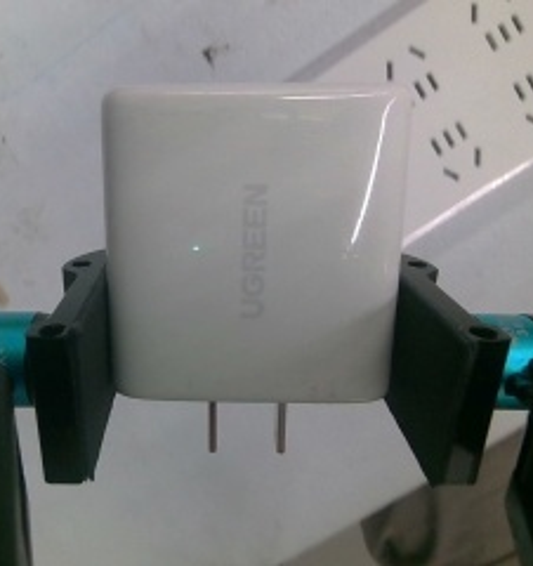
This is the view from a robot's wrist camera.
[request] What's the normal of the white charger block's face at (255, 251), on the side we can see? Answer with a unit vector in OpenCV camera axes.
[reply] [0.12, 0.23, -0.97]
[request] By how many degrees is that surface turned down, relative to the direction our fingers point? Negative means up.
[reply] -4
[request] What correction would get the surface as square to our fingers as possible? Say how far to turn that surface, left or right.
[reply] 0 degrees
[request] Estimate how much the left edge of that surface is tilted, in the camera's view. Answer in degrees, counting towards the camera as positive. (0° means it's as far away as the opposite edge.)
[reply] 6
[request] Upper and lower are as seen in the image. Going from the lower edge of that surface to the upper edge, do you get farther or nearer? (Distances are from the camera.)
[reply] nearer
